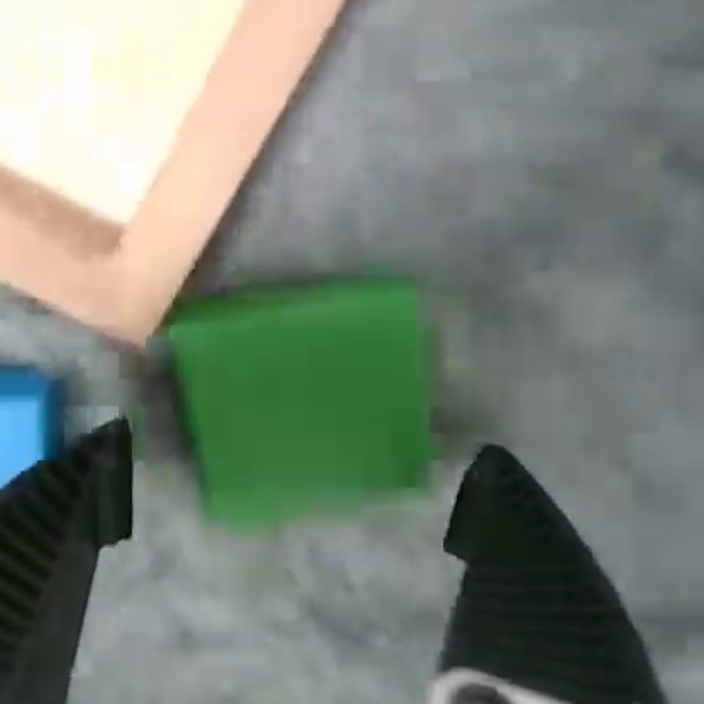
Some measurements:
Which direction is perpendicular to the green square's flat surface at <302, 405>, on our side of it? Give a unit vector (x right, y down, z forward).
(0.20, 0.44, -0.87)

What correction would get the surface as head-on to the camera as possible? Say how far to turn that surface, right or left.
turn it left by 10 deg

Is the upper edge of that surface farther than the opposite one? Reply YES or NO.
NO

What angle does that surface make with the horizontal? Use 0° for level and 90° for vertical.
2 deg

